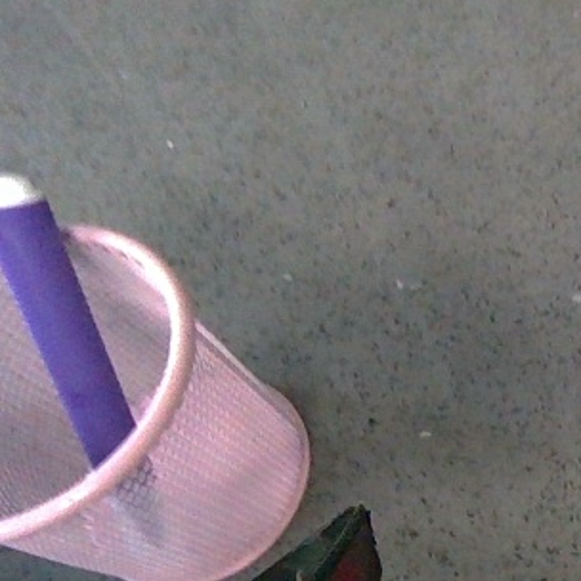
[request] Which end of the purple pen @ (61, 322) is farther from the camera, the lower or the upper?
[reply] The lower end
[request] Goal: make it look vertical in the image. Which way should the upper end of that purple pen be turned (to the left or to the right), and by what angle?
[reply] Turn it 22 degrees to the right
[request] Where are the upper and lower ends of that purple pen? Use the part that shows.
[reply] (2, 174) and (115, 459)
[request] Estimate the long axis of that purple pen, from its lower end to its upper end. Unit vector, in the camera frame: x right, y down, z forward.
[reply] [-0.20, -0.93, -0.30]
